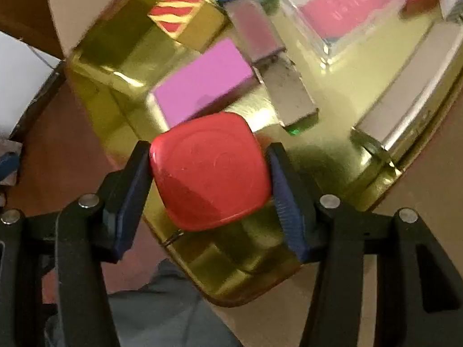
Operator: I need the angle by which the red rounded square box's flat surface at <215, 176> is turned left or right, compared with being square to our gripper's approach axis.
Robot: Right by 4 degrees
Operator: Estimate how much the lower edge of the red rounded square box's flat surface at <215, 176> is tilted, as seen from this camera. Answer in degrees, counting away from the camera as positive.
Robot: 6
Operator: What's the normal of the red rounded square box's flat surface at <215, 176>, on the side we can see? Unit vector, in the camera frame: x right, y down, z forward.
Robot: [0.13, 0.09, -0.99]
